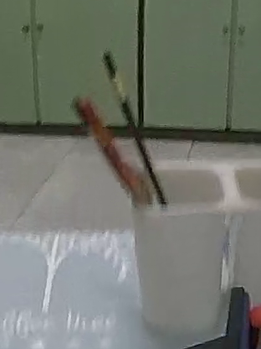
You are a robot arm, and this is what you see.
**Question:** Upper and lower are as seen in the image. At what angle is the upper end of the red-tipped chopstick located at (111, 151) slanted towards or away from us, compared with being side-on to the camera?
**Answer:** 41 degrees towards us

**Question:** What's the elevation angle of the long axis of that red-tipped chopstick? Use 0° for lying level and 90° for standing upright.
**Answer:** 60 degrees

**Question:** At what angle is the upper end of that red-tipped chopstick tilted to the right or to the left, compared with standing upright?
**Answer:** 24 degrees to the left

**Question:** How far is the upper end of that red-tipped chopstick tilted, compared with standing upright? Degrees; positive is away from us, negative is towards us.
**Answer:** -21

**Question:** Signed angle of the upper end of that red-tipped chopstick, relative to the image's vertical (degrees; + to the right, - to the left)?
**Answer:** -33

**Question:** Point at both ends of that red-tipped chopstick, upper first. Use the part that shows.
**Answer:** (78, 98) and (146, 205)

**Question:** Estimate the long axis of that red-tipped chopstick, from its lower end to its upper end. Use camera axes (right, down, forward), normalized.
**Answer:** x=-0.40, y=-0.61, z=-0.68

